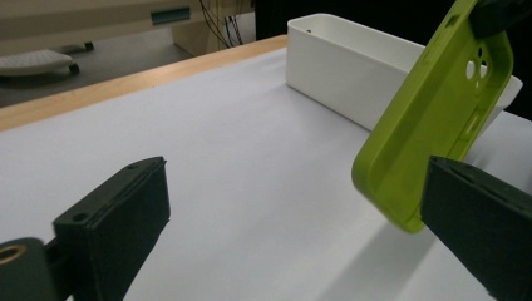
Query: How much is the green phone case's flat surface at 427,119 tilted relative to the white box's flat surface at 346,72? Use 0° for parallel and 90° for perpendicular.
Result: 85 degrees
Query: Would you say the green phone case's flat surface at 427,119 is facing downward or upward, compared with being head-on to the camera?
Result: downward
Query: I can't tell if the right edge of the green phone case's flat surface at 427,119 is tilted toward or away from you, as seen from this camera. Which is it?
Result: away from me
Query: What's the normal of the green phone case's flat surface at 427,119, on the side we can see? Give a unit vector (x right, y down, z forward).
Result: [0.57, 0.21, -0.79]
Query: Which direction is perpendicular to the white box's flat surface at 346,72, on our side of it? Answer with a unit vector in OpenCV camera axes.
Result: [-0.72, 0.46, -0.51]
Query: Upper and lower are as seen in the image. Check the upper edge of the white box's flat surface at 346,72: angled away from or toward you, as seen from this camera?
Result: toward me
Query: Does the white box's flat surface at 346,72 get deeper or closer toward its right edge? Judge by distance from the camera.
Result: closer
